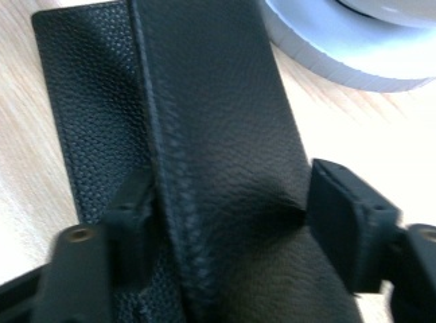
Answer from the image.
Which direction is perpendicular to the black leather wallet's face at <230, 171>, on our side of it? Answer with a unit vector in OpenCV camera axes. (0.57, -0.32, -0.76)
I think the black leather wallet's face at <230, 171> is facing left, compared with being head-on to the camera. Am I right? No
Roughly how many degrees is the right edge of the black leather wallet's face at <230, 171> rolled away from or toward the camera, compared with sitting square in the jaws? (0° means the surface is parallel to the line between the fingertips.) Away by 33 deg
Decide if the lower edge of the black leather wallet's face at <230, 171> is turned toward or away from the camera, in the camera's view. Toward
